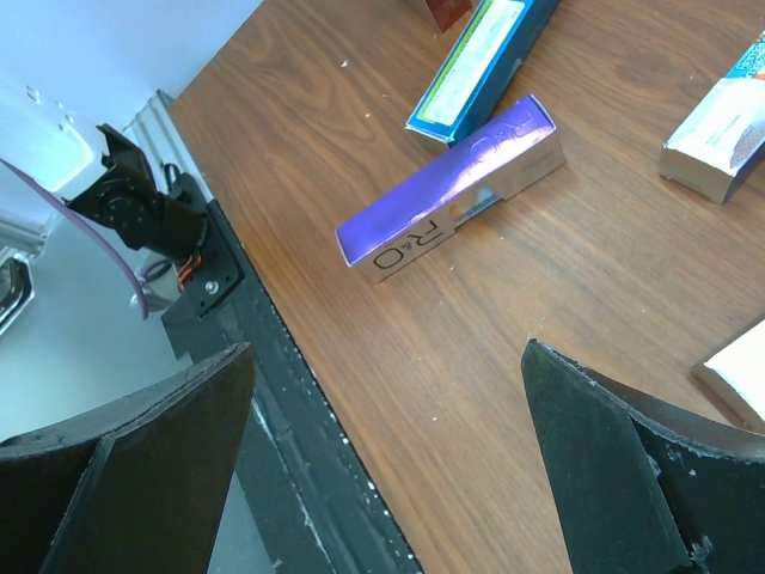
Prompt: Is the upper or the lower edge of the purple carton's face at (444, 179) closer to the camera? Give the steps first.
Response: Normal (right, down, forward): x=-0.46, y=-0.29, z=-0.84
Result: The lower edge

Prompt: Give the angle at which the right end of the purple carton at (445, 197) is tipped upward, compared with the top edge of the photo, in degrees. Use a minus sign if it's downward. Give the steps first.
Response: Ends: right (553, 122); left (347, 265)
Result: 35

